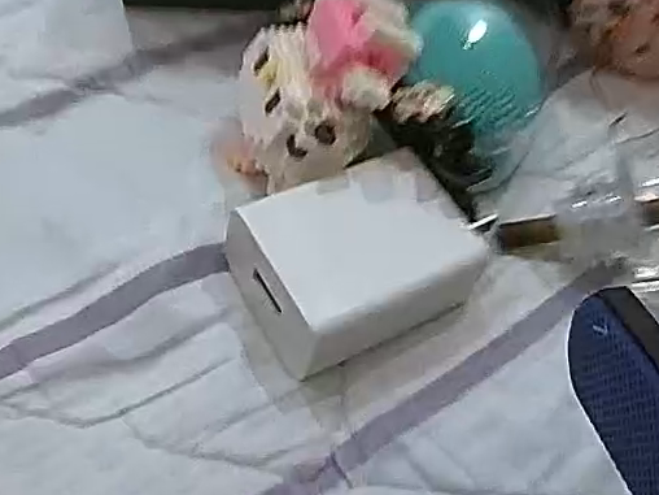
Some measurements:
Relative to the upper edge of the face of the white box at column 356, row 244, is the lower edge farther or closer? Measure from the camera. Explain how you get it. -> Normal (right, down, forward): x=0.17, y=-0.54, z=-0.82
Result: closer
